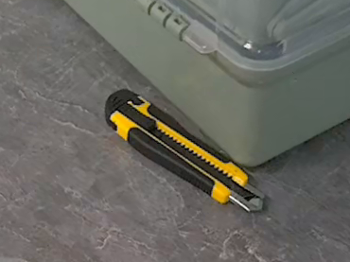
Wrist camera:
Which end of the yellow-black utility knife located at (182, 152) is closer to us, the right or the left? The right end.
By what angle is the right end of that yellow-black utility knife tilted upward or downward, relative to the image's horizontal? 34 degrees downward.
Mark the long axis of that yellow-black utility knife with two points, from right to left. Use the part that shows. (262, 207) and (106, 100)
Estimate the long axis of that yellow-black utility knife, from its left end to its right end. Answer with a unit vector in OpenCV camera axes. [0.75, 0.49, -0.45]
